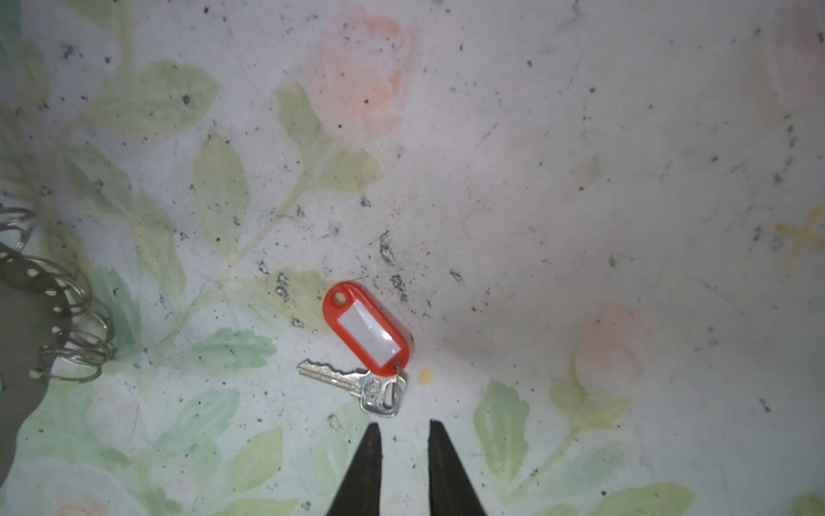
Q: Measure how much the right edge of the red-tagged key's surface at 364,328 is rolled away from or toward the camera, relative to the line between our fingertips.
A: away by 1°
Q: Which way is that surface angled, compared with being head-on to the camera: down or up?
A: down
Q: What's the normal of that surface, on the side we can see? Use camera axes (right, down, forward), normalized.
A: x=0.05, y=0.08, z=-1.00
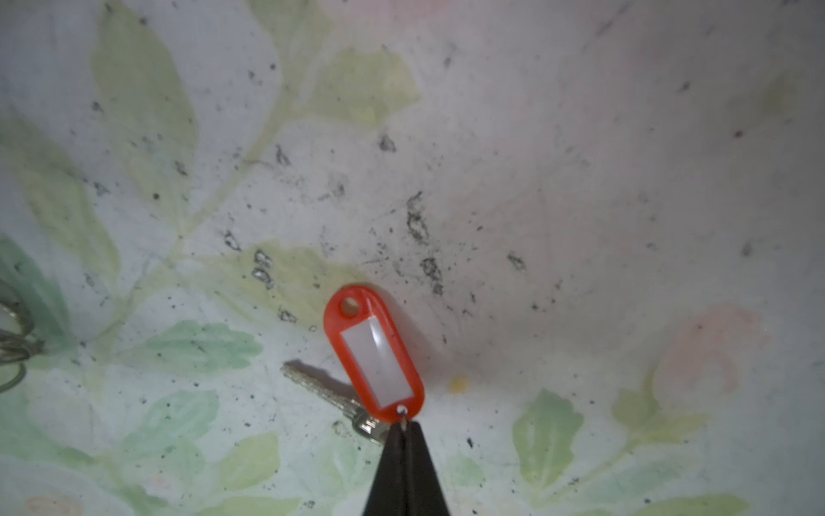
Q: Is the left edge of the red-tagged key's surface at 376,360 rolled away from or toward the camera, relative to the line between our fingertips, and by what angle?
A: away by 1°
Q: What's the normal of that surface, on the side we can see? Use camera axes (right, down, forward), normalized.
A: x=0.02, y=0.23, z=-0.97
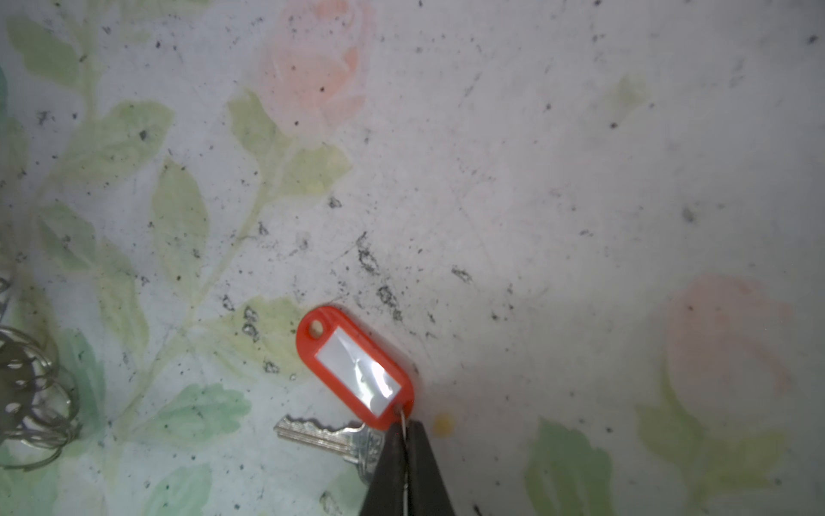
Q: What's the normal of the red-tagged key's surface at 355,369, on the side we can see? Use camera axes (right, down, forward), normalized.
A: x=-0.11, y=-0.02, z=-0.99
